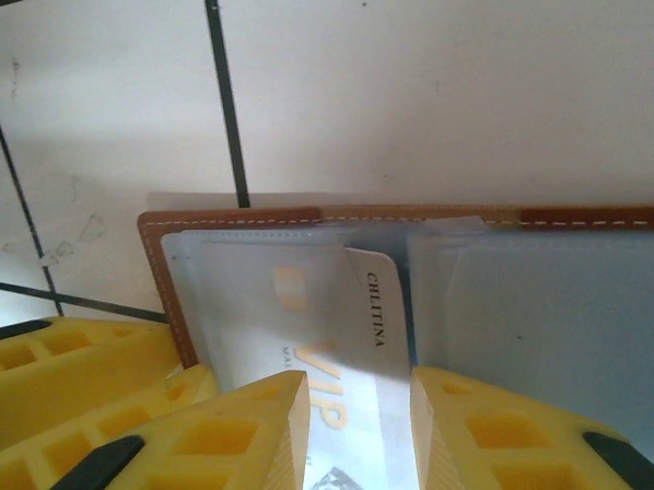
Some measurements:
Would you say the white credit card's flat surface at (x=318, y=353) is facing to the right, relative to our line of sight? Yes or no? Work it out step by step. Normal (right, down, forward): [-0.52, 0.33, -0.79]
Result: No.
